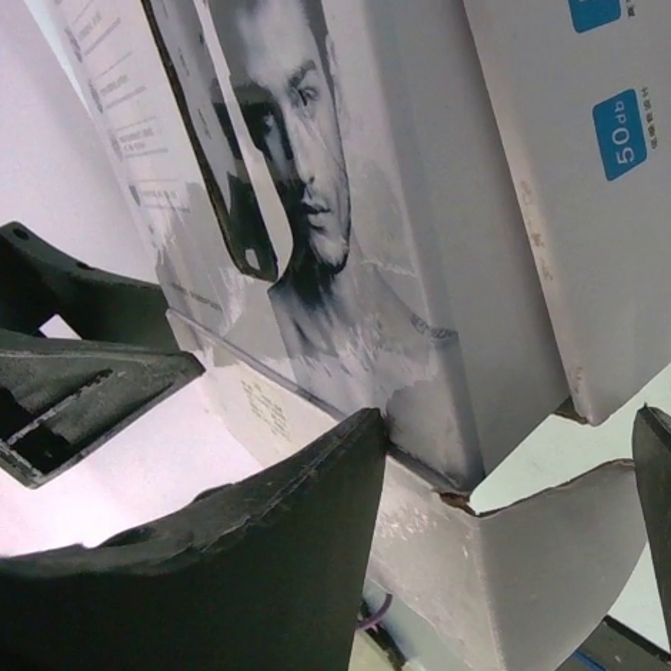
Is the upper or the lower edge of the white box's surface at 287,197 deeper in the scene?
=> the lower edge
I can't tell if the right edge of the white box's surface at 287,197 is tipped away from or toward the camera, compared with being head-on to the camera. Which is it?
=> toward the camera
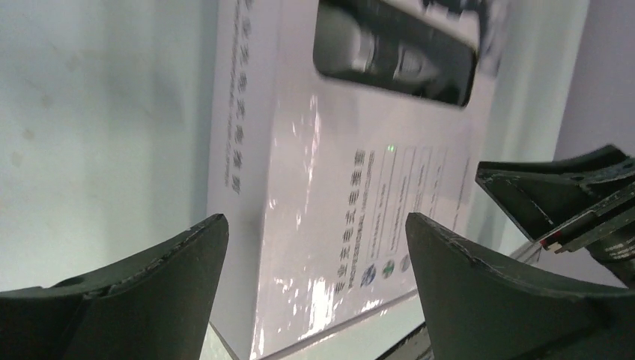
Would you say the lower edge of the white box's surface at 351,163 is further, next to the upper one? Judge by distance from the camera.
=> yes
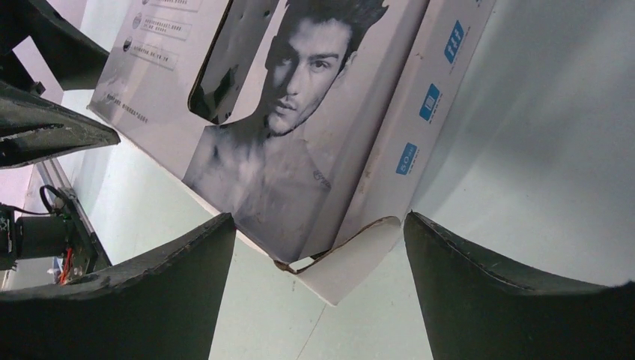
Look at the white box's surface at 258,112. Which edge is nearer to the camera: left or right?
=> the right edge
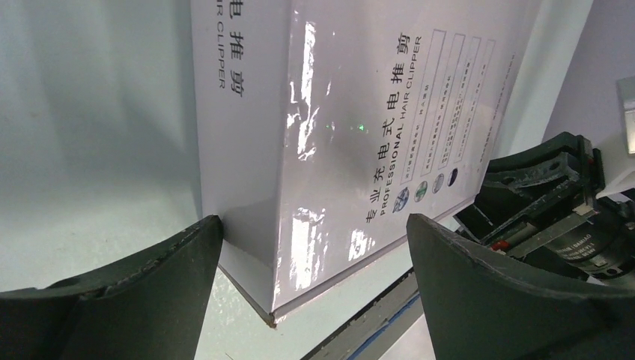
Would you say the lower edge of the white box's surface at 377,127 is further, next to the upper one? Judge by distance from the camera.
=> yes
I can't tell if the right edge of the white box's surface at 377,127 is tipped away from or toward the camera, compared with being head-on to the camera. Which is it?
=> away from the camera
